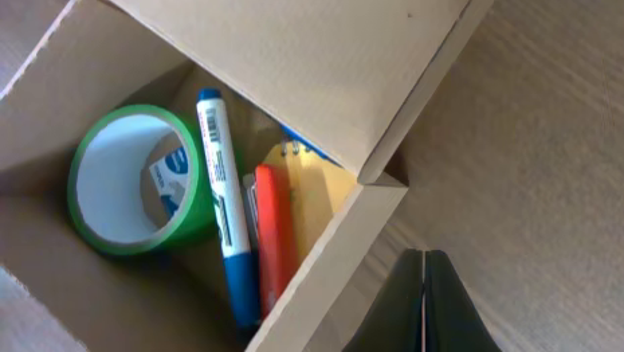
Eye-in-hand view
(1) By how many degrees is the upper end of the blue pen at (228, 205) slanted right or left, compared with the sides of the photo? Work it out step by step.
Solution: Ends: upper (207, 88); lower (251, 327)
Result: 10 degrees left
